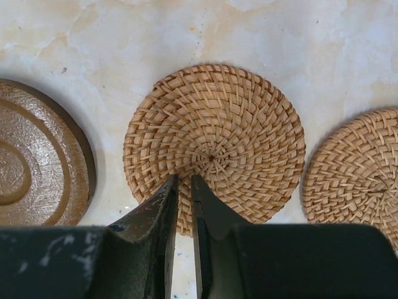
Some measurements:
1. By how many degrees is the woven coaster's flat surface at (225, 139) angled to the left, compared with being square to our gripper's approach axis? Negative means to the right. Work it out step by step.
Normal (right, down, forward): (0.06, 0.23, -0.97)
Fingers: (-0.02, -0.78, 0.63)
Result: -1
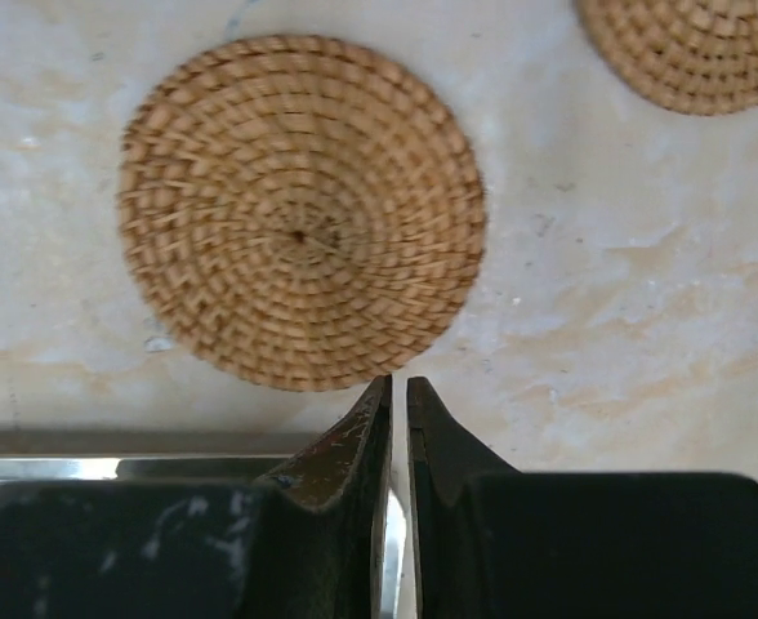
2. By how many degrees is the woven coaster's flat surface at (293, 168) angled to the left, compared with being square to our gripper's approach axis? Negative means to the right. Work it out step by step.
Normal (right, down, forward): (0.04, 0.40, -0.92)
Fingers: (0.04, -0.76, 0.65)
Result: -6
